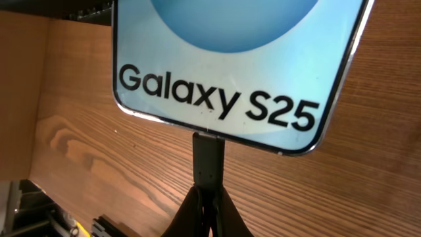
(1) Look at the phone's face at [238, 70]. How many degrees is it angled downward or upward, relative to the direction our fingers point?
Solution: Upward by 11°.
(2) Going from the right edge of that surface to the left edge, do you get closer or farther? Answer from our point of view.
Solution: Farther.
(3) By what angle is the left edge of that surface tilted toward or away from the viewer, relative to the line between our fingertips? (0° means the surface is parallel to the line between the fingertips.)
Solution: Away from the viewer by 17°.
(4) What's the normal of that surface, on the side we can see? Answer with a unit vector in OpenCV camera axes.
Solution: (-0.29, 0.23, -0.93)
